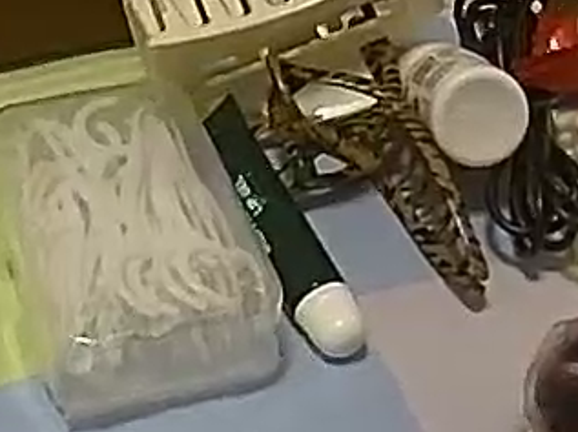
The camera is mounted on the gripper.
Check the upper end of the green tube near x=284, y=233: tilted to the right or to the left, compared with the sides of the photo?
left
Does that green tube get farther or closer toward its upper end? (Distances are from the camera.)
farther
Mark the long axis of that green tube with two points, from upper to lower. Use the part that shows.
x=213, y=103 and x=353, y=364
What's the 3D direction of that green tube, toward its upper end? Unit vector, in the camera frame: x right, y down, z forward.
[-0.41, -0.76, 0.51]
